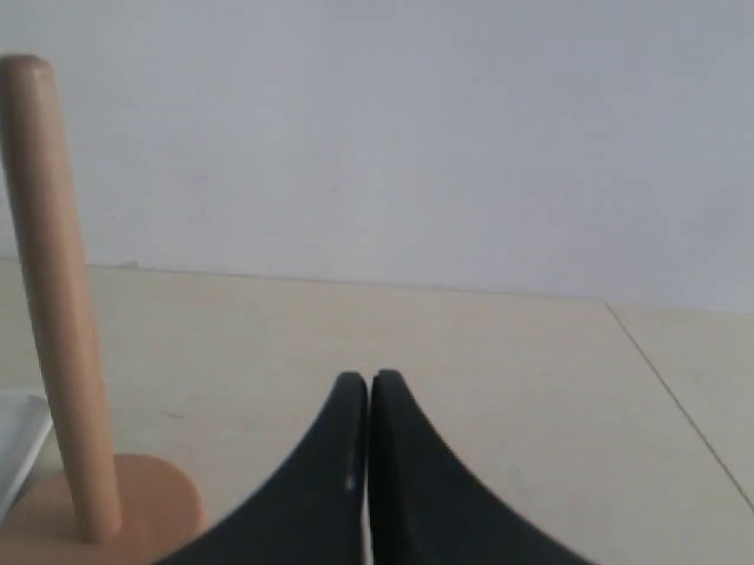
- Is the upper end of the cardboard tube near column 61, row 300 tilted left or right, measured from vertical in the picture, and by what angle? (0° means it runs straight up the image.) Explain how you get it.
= Ends: upper column 22, row 55; lower column 100, row 543
Result: 9 degrees left
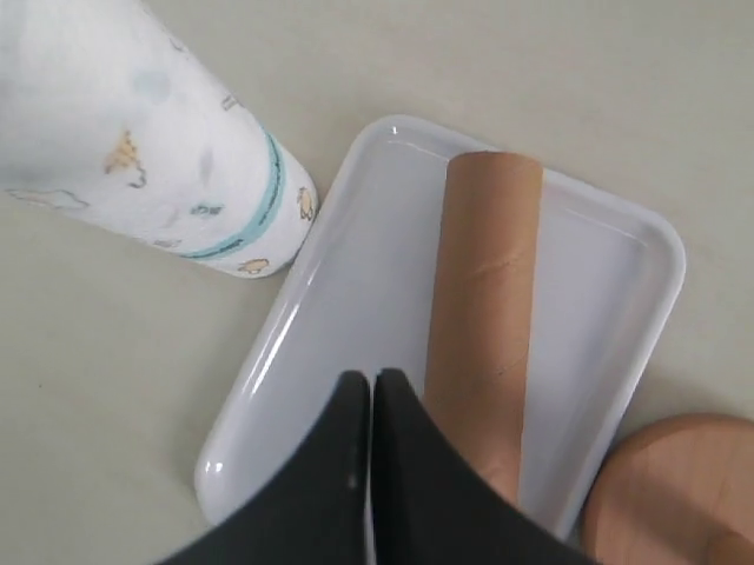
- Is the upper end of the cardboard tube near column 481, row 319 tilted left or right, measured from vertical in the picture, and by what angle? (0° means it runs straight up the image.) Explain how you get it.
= Ends: upper column 489, row 152; lower column 474, row 497
Result: 3 degrees right
